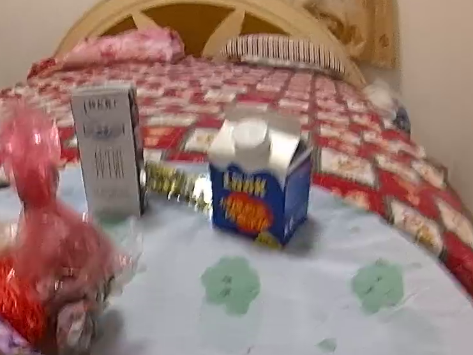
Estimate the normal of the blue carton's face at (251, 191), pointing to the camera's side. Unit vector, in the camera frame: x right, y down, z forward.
x=-0.44, y=0.35, z=-0.83
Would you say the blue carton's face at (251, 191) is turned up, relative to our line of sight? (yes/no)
no
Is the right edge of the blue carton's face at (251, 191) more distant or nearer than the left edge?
nearer
